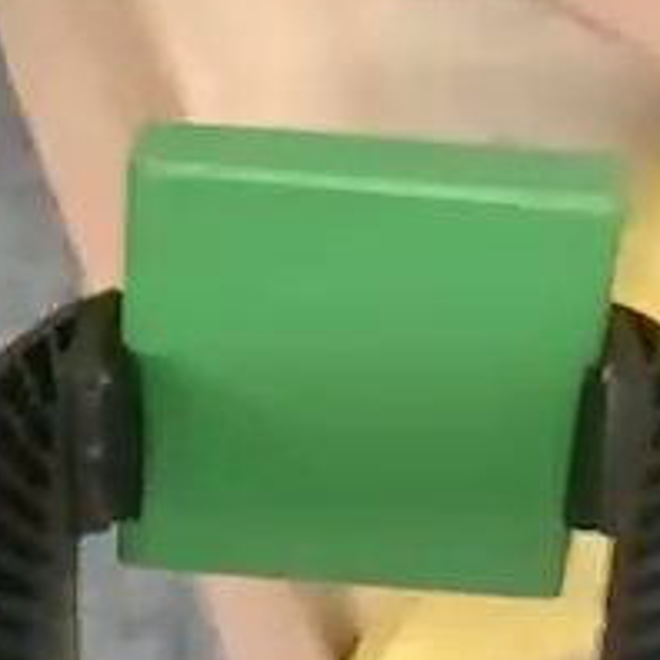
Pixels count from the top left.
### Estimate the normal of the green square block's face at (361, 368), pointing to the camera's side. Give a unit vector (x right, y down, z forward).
[-0.08, 0.40, -0.91]

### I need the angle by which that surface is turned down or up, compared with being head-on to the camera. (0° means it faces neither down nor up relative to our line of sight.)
Down by 25°.

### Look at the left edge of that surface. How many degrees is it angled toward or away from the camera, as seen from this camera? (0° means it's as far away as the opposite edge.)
Away from the camera by 4°.

